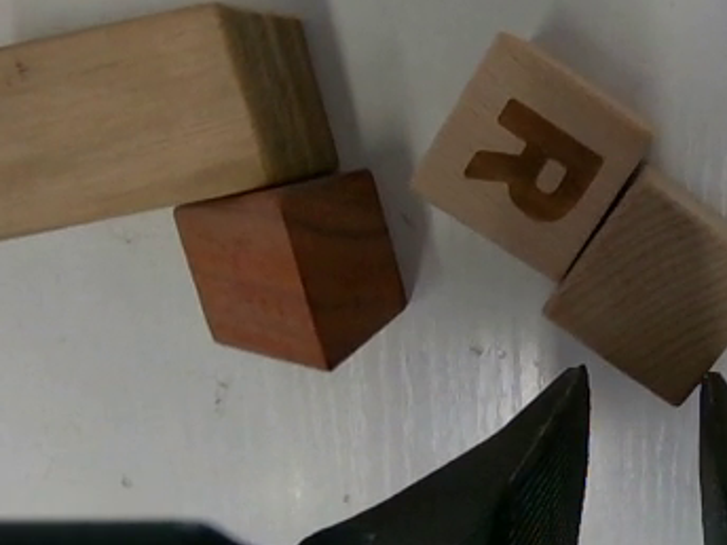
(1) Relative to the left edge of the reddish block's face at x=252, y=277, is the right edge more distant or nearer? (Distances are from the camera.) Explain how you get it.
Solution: Normal (right, down, forward): [-0.87, 0.29, -0.40]
Result: nearer
